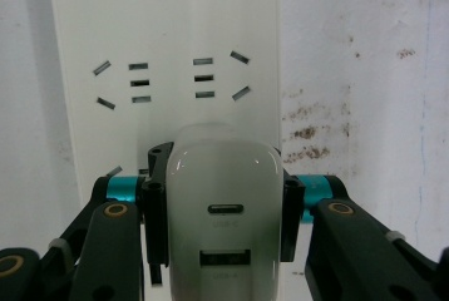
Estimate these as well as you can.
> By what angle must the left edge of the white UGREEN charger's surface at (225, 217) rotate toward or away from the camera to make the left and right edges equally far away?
Turn it 7 degrees away from the camera.
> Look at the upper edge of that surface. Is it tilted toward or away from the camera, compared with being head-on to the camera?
Toward the camera.
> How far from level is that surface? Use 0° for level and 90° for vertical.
2 degrees.
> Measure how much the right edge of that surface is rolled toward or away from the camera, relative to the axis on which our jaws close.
2 degrees toward the camera.
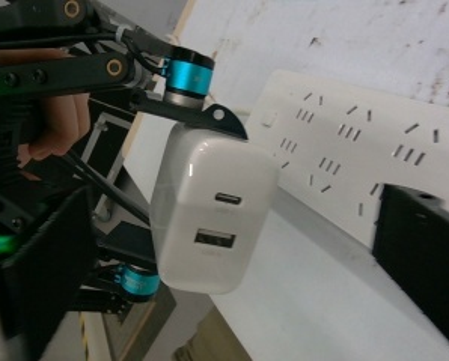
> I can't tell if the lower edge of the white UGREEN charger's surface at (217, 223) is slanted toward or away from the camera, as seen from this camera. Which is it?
Away from the camera.
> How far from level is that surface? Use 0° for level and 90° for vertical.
69 degrees.
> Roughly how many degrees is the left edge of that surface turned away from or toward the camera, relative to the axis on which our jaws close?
5 degrees toward the camera.
